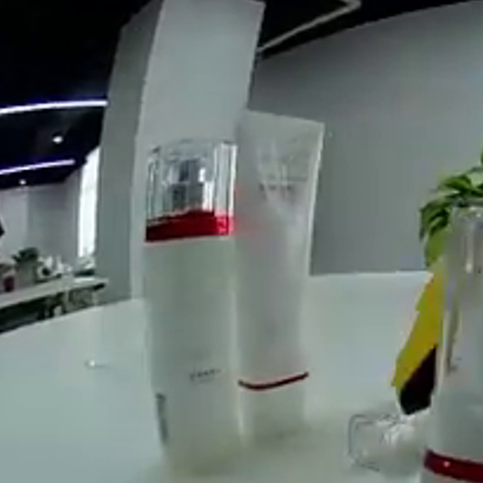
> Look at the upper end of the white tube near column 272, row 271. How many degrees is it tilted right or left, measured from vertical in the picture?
Right by 1 deg.
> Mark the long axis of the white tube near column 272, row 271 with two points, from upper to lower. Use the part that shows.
column 282, row 110 and column 275, row 435
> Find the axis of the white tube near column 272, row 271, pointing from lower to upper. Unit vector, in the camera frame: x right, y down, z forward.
[-0.02, -1.00, 0.03]
